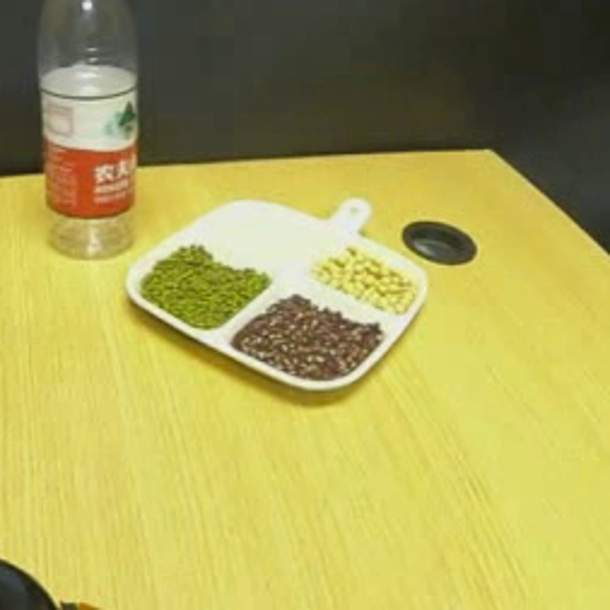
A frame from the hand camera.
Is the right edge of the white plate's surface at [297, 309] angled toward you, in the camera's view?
no
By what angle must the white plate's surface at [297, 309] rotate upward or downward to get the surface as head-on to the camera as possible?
turn it 51° downward
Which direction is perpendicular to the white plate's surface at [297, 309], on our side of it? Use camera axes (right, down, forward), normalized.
[0.13, -0.77, -0.62]
